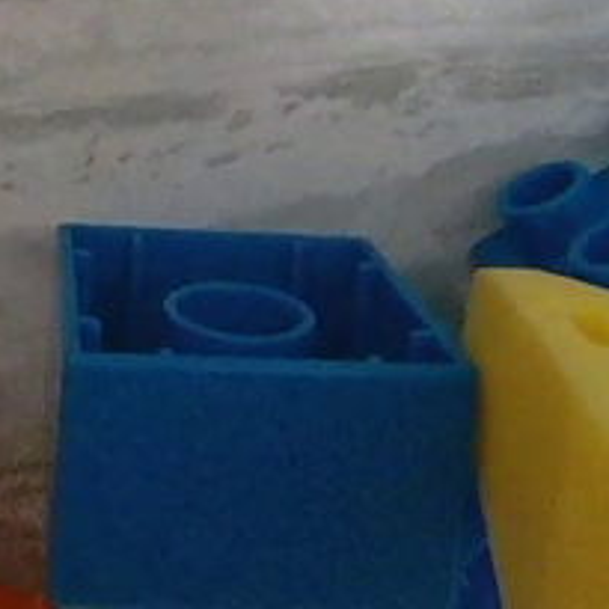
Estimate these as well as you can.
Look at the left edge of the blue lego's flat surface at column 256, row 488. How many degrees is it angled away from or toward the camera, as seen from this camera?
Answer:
11° toward the camera
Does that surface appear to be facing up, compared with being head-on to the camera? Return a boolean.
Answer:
False
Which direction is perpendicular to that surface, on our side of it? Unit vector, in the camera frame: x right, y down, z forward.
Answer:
(0.22, 0.31, -0.92)
